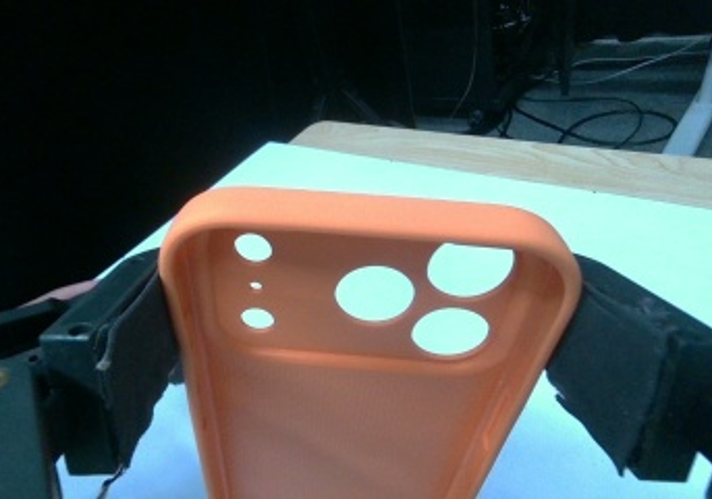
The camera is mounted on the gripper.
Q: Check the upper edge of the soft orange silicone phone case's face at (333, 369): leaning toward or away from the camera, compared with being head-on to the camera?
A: toward
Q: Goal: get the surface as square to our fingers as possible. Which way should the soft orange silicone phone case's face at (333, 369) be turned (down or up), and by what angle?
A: turn it 10° up
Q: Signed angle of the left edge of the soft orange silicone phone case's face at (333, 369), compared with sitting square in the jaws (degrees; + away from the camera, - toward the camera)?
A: 5
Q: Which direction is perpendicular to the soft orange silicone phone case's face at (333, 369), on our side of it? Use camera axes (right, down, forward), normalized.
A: [0.02, 0.47, -0.88]
